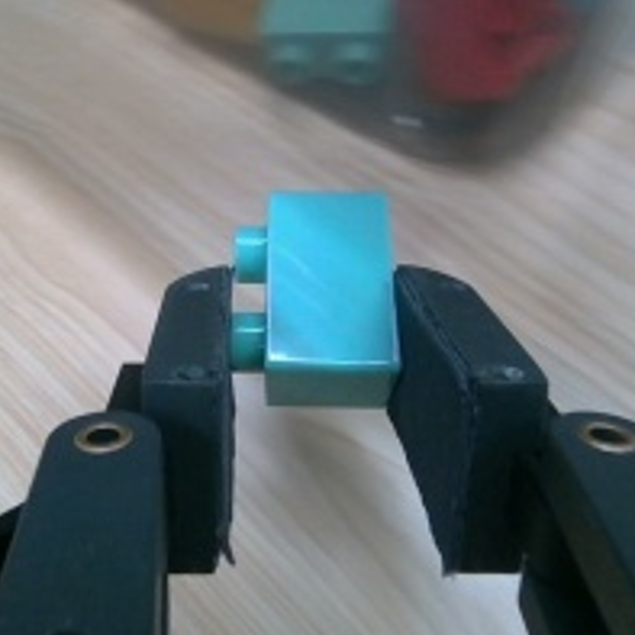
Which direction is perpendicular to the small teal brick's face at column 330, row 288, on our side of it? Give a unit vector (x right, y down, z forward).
(0.05, -0.55, -0.83)

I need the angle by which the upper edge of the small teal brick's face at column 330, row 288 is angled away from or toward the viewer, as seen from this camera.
Away from the viewer by 36°.

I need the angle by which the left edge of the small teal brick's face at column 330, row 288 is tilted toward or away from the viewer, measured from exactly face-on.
Toward the viewer by 4°.

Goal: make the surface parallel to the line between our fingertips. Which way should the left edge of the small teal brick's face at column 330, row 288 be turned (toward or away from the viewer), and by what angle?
Turn it toward the viewer by 2°.

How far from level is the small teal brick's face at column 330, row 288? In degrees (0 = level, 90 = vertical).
7°.

